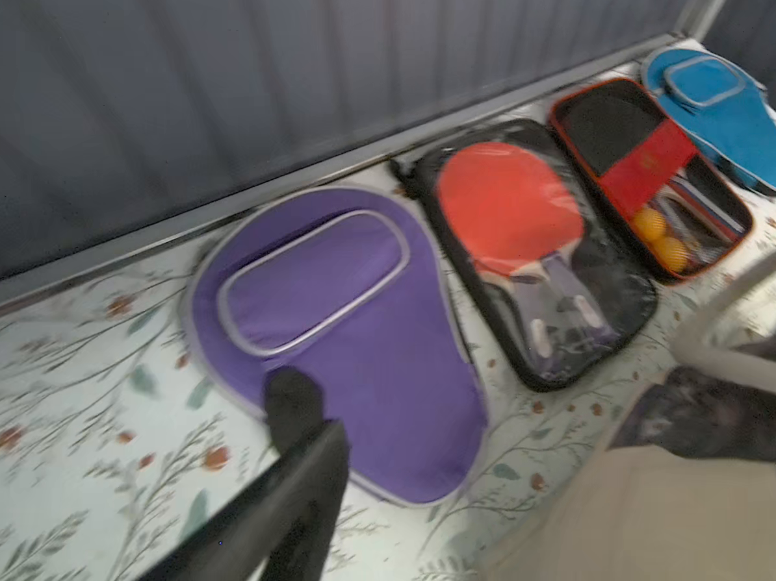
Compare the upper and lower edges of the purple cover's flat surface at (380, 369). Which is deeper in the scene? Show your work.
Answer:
Normal (right, down, forward): x=-0.01, y=-0.34, z=-0.94
Result: Upper
